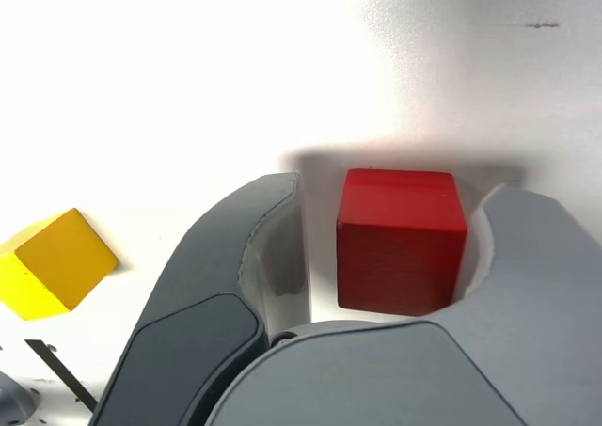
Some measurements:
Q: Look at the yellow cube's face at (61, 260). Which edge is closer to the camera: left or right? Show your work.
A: Normal (right, down, forward): x=0.88, y=-0.26, z=-0.40
Result: Left
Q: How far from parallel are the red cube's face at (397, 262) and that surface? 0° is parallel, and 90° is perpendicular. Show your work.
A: Normal (right, down, forward): x=-0.25, y=0.48, z=-0.84
Other normal: x=0.88, y=-0.26, z=-0.40
Result: 90°
